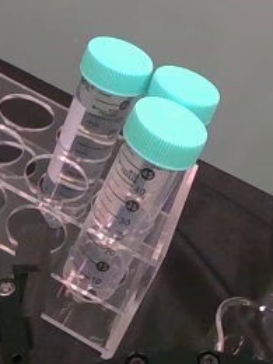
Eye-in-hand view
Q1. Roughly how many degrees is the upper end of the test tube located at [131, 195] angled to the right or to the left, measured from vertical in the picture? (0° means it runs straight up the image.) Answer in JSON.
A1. {"direction": "right", "degrees": 27}

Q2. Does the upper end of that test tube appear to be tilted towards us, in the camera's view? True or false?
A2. true

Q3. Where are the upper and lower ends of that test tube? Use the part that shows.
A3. [178, 104] and [80, 293]

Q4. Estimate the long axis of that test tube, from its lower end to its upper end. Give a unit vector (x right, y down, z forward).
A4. [0.38, -0.71, -0.60]

